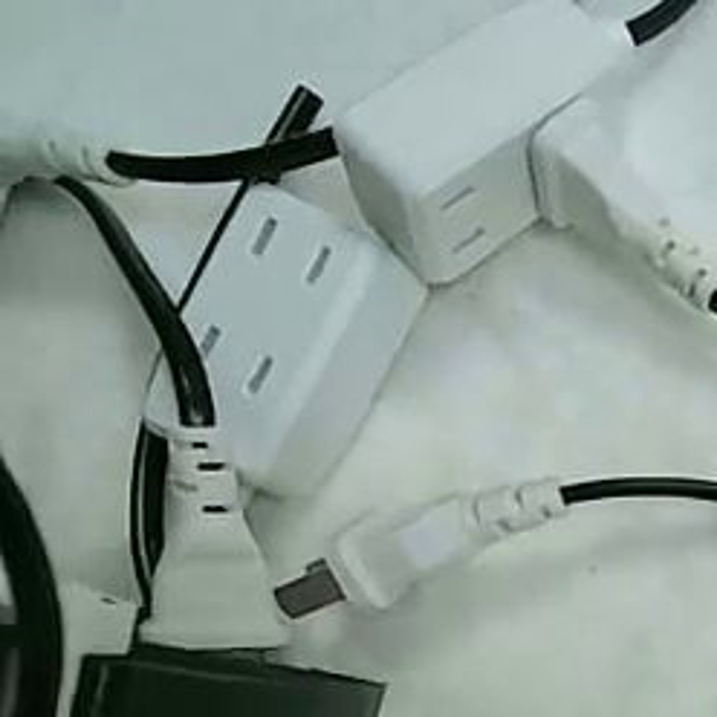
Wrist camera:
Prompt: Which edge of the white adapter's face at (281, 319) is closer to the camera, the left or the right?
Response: Right

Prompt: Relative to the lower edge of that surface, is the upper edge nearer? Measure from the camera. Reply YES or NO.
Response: NO

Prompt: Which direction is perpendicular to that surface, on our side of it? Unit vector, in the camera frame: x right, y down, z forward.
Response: (-0.51, -0.32, -0.80)

